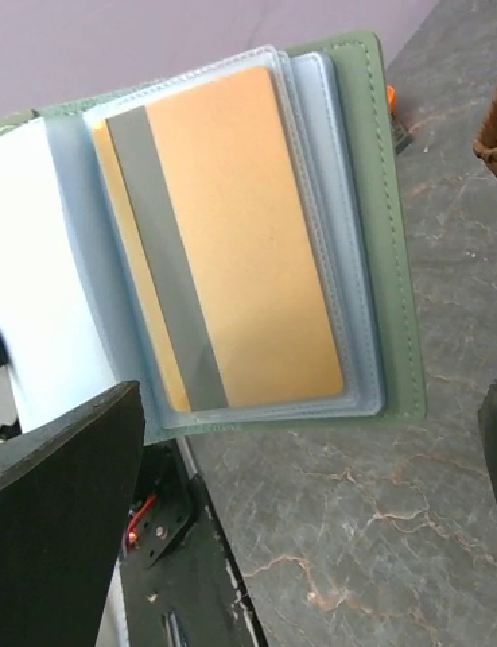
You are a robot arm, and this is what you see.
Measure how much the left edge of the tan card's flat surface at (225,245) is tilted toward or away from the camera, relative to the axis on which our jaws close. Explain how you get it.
Normal (right, down, forward): (-0.45, 0.28, -0.85)
Line between the fingertips: (0.99, 0.00, -0.12)
Result: 20° away from the camera.
